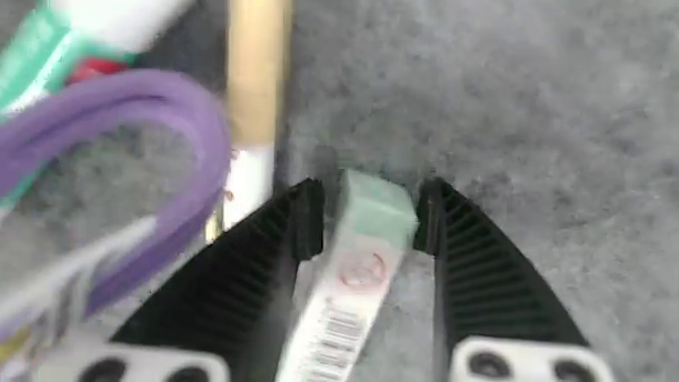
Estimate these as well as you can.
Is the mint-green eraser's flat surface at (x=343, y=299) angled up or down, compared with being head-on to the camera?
Down.
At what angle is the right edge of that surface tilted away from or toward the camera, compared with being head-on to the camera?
Away from the camera by 1°.
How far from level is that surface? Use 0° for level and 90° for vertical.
6°.
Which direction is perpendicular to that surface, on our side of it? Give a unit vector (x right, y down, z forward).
(0.00, 0.45, -0.90)
